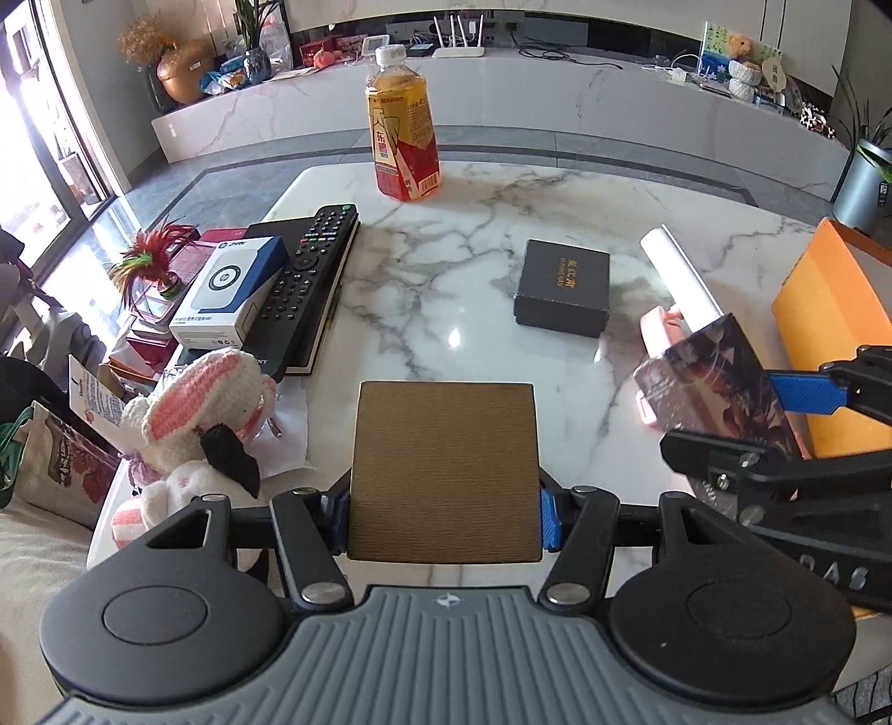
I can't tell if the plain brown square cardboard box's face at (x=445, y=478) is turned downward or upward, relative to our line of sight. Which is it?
Upward.
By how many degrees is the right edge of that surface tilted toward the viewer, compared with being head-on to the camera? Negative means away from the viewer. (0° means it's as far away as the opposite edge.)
0
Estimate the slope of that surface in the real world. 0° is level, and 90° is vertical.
11 degrees.
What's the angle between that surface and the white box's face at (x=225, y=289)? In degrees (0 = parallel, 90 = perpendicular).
10 degrees.
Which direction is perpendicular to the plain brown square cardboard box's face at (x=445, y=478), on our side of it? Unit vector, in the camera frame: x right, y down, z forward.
[0.01, -0.44, -0.90]
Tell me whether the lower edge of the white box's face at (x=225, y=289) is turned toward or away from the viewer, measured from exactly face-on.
Toward the viewer.
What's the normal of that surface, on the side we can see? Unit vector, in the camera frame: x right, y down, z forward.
[-0.03, -0.59, -0.81]
